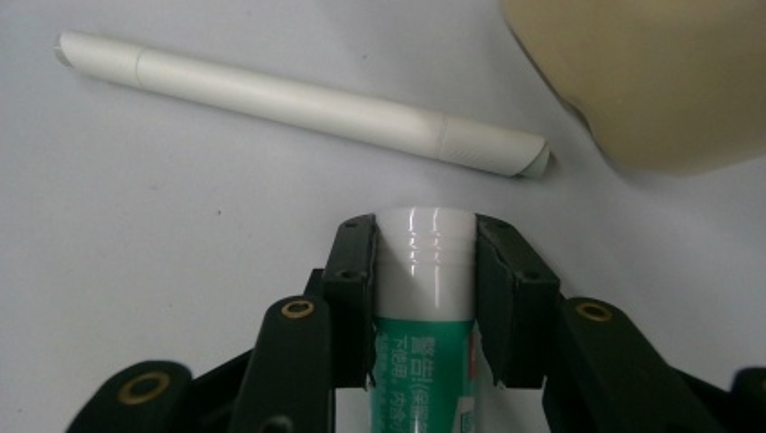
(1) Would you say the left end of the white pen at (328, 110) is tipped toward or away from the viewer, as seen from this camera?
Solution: away
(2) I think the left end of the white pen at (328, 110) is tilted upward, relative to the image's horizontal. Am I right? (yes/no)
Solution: yes
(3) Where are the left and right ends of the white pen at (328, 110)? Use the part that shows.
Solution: (56, 48) and (547, 161)
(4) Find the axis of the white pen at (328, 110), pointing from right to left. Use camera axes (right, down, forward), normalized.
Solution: (-0.96, -0.25, 0.11)
